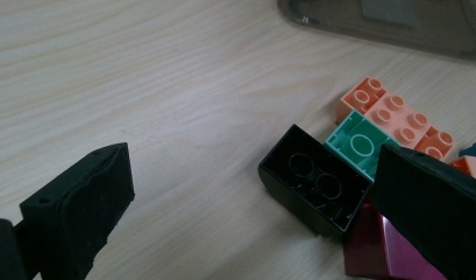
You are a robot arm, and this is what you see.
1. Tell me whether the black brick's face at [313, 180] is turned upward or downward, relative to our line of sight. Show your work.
Normal (right, down, forward): x=0.11, y=-0.46, z=-0.88
Result: upward
